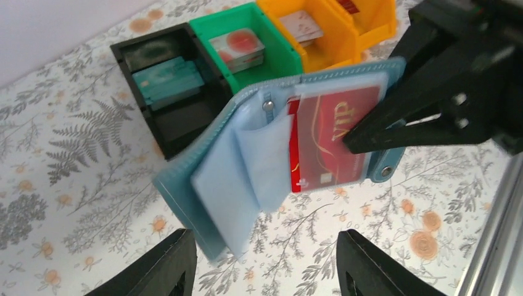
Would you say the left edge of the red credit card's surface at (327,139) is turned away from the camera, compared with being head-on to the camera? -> No.
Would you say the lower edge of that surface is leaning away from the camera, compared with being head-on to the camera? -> Yes.
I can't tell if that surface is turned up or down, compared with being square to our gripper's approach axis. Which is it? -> Down.
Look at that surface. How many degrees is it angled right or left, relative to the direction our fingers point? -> 7 deg right.
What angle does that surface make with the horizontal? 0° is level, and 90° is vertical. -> 66 deg.
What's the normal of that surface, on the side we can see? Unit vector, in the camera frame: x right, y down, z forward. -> (0.11, 0.65, -0.75)
